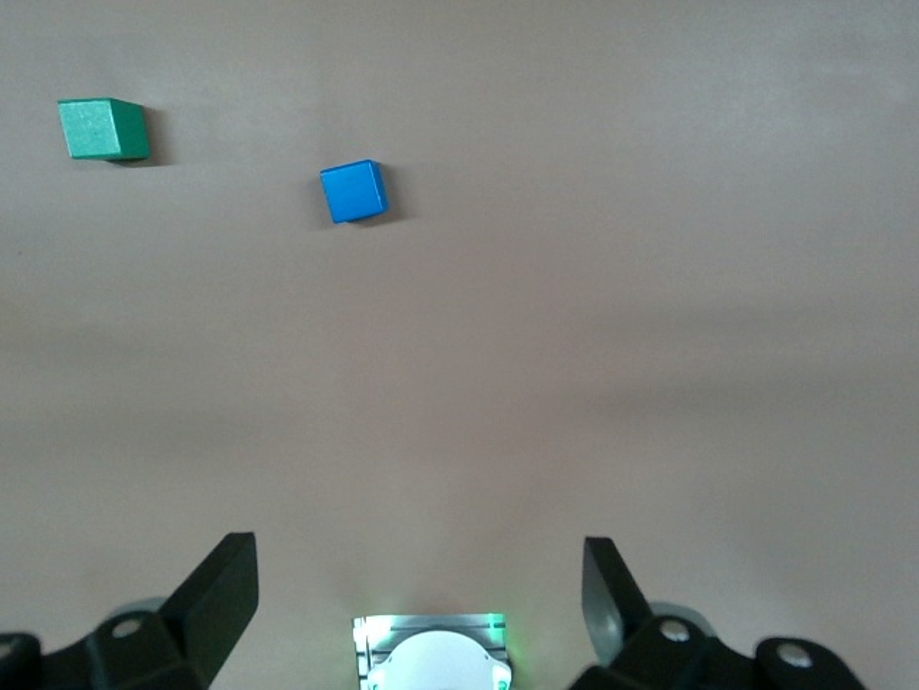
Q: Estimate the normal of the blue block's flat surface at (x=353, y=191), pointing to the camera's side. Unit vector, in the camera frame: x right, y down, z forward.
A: (-0.01, 0.29, -0.96)
